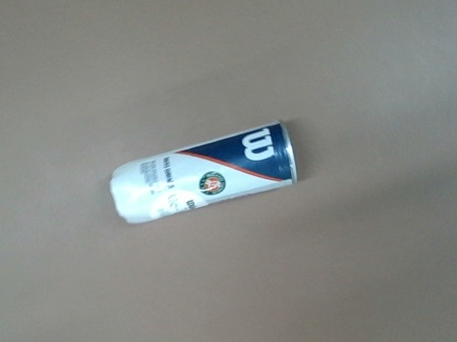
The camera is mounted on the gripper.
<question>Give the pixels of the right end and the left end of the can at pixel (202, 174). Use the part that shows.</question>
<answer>(291, 146) and (113, 201)</answer>
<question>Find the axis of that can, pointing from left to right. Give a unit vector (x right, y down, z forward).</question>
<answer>[0.96, -0.29, -0.05]</answer>
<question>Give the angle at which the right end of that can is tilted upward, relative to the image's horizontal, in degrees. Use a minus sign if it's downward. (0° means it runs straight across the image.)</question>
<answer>17</answer>
